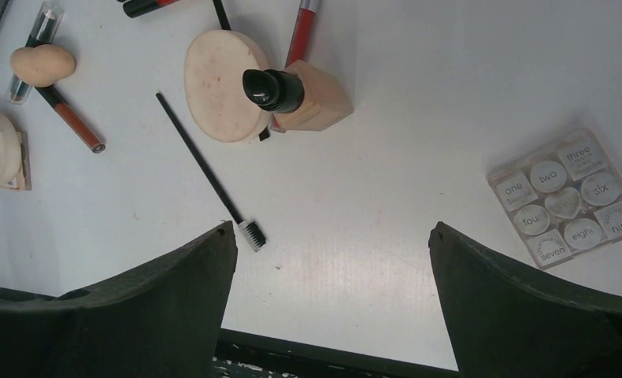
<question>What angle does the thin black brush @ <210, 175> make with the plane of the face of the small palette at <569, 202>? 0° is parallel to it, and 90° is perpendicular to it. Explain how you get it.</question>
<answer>Ends: upper <156, 93>; lower <259, 249>
Axis, lower to upper (right, down, forward): (-0.56, -0.82, 0.13)
Other normal: (-0.41, 0.13, -0.90)
Result: 1 deg</answer>
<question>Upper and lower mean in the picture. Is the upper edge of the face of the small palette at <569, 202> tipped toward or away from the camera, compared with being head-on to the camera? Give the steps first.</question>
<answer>Normal (right, down, forward): (-0.41, 0.13, -0.90)
Result: Toward</answer>
